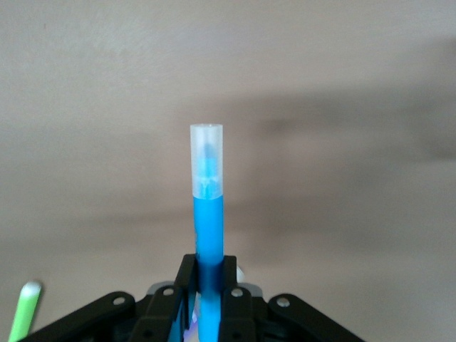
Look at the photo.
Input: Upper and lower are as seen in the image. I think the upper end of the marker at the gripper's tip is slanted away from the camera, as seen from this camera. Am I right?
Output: no
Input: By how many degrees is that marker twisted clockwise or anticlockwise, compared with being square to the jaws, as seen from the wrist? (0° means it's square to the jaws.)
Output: 0°
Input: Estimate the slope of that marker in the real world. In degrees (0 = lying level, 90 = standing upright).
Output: 6°
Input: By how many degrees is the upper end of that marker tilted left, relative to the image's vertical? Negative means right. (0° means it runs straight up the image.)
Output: 2
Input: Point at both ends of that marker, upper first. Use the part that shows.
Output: (206, 124) and (212, 341)
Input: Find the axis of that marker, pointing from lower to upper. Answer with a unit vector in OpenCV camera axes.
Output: x=-0.01, y=-0.98, z=-0.22
